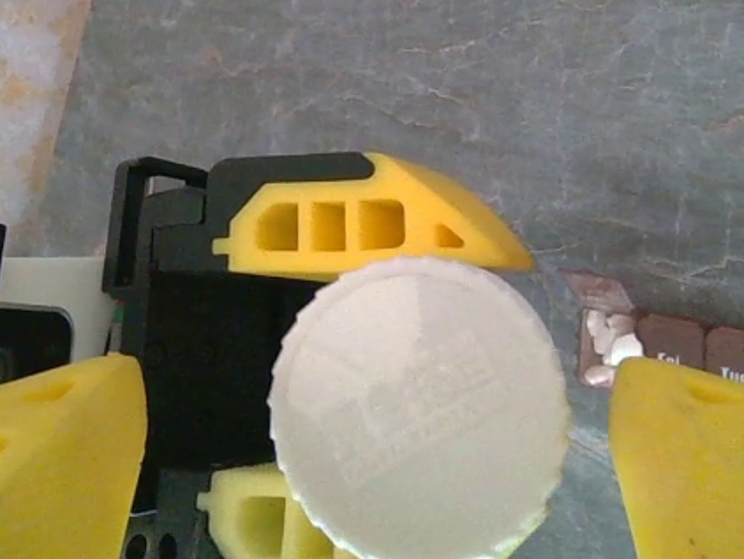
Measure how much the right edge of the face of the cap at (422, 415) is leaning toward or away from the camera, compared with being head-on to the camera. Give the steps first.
Normal (right, down, forward): (-0.18, -0.05, -0.98)
Result: Toward by 6°.

